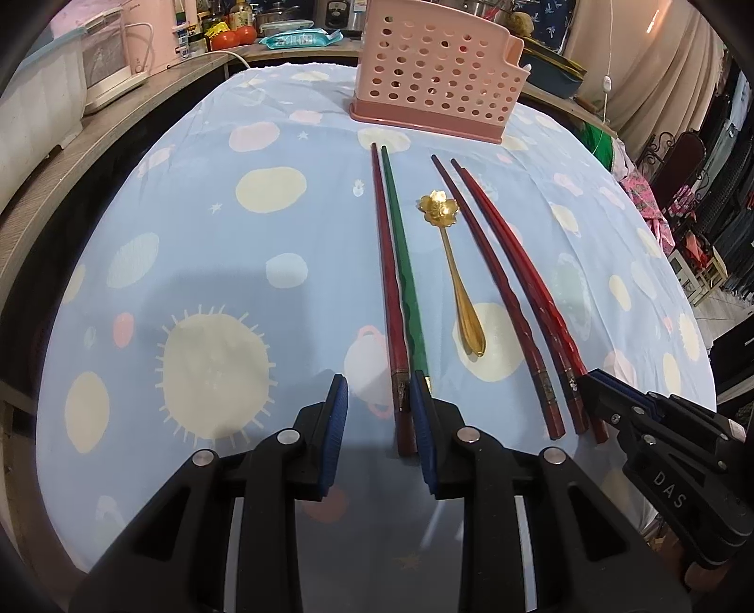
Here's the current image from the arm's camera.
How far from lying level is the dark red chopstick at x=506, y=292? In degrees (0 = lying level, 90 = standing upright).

1°.

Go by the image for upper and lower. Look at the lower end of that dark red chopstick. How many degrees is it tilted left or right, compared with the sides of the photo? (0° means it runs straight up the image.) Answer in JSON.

{"direction": "right", "degrees": 24}

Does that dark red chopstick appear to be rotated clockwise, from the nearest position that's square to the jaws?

No.

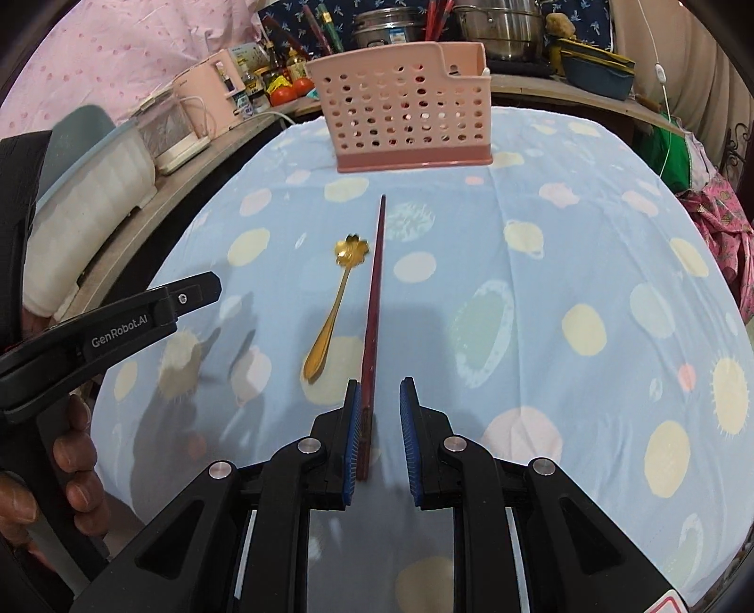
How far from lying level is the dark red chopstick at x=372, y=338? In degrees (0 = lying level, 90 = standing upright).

1°.

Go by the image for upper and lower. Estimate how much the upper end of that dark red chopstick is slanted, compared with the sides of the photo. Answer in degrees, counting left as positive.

-4

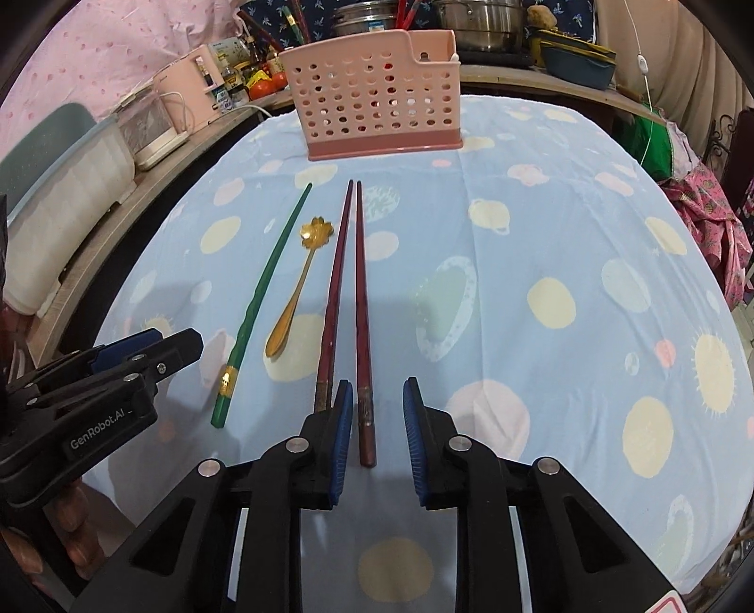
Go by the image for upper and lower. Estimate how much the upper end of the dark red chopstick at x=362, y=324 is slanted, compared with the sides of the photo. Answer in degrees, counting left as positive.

2

